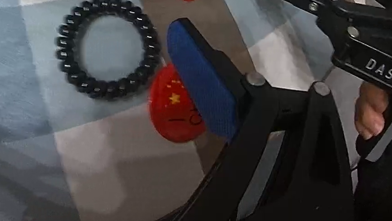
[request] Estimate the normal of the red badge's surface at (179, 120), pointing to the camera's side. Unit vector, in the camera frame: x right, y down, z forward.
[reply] (0.44, 0.28, -0.85)
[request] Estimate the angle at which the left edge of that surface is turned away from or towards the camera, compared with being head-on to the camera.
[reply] 24° towards the camera
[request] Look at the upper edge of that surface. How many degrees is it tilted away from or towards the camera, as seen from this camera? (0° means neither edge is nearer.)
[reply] 20° towards the camera
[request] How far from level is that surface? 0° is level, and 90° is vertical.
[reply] 24°
